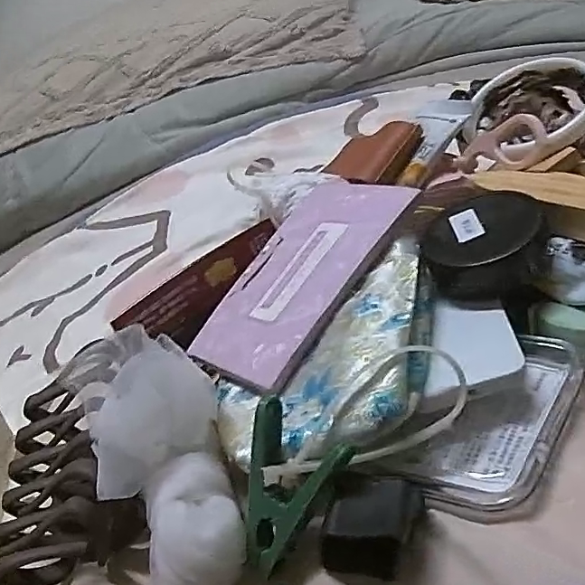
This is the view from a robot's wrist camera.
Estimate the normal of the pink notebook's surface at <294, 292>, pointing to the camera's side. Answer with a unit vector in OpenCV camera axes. x=-0.55, y=-0.63, z=-0.55
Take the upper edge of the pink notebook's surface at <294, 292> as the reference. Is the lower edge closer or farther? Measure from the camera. Closer
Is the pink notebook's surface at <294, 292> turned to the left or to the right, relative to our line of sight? To the left
